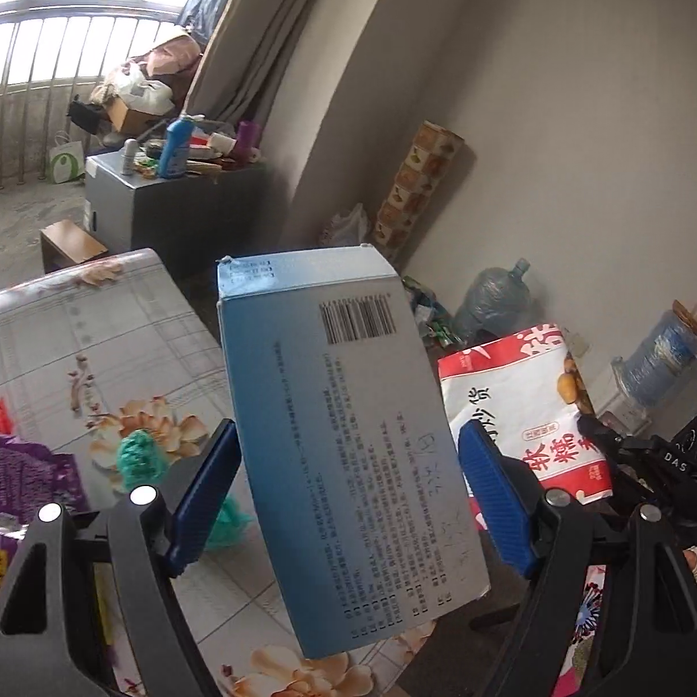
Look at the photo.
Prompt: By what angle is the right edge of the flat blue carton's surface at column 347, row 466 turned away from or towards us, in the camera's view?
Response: Away from us by 14 deg

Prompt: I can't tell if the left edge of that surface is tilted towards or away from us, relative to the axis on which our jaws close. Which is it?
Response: Towards us

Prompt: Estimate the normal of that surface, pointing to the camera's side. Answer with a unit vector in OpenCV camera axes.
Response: x=0.25, y=-0.33, z=-0.91

